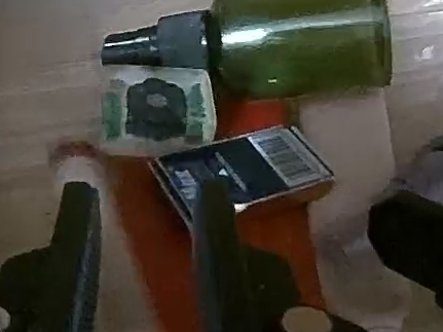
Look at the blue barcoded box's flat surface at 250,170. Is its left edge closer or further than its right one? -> closer
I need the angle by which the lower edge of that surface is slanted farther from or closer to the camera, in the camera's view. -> 46° closer to the camera
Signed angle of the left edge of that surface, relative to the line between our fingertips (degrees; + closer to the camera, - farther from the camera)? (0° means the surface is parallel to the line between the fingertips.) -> 6
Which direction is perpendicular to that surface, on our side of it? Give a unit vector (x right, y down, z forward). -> x=0.18, y=-0.71, z=-0.68
